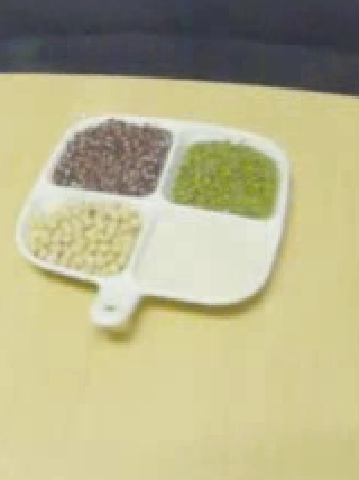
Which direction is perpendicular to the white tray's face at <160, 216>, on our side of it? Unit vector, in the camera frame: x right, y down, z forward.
(-0.01, -0.68, -0.73)
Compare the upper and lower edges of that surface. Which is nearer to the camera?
the lower edge
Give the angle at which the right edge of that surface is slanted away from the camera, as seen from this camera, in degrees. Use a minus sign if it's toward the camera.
-3
